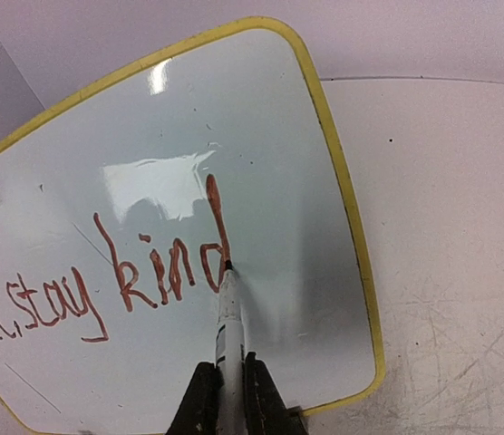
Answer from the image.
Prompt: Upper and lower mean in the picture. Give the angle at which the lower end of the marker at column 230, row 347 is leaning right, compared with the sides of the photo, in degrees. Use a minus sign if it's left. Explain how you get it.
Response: Ends: lower column 232, row 434; upper column 228, row 260
Result: 1

